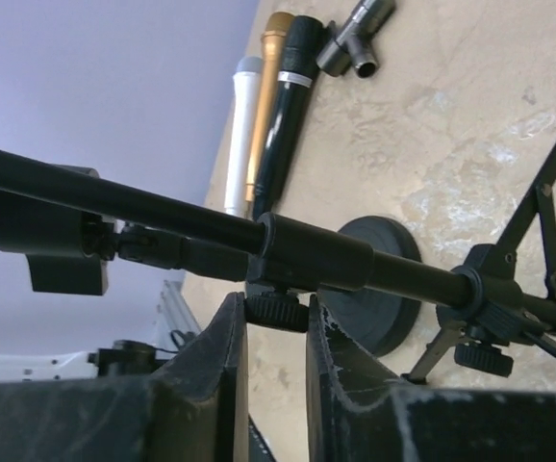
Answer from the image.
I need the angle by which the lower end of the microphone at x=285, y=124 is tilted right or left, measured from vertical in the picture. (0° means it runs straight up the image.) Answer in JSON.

{"direction": "left", "degrees": 14}

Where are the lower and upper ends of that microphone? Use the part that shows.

x=262, y=220 and x=311, y=17

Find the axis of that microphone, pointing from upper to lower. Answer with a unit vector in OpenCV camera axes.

(-0.24, 0.95, 0.20)

